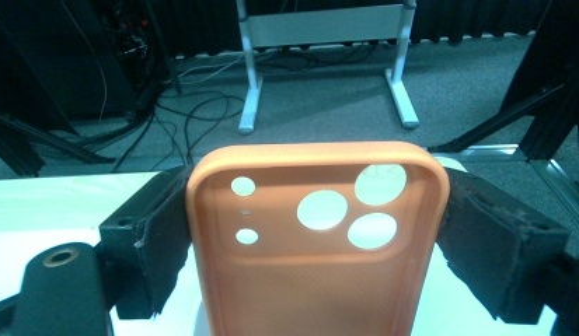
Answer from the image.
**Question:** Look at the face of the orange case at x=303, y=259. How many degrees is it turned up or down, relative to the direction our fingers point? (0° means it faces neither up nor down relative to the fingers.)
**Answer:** Down by 2°.

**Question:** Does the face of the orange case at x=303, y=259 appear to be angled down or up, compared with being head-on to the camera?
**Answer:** Down.

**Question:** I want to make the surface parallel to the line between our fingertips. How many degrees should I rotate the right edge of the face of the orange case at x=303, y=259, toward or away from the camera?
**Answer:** 0°.

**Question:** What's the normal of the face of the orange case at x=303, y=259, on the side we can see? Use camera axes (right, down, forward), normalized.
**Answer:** [0.03, 0.35, -0.94]

